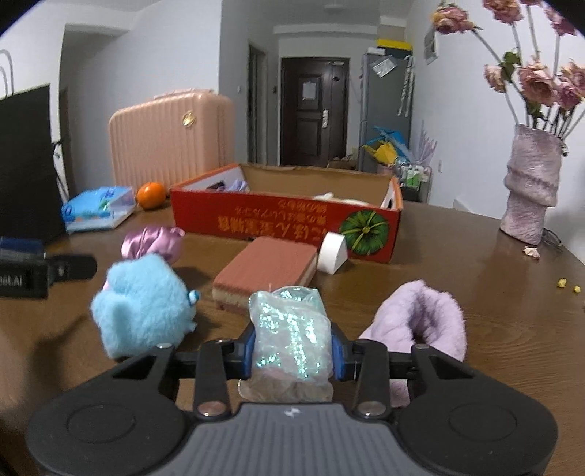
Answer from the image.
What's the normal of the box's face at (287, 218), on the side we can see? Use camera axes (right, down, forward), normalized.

(-0.30, 0.41, -0.86)

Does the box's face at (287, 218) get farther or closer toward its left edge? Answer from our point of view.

Farther

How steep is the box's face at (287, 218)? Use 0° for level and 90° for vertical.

89 deg

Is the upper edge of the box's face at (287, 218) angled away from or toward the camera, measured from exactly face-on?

Toward

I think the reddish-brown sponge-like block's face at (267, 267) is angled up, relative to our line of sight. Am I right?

Yes

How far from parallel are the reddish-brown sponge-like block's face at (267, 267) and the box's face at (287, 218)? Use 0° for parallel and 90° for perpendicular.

90 deg

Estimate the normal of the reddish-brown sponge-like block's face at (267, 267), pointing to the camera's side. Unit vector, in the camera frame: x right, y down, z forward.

(0.01, -0.90, -0.43)

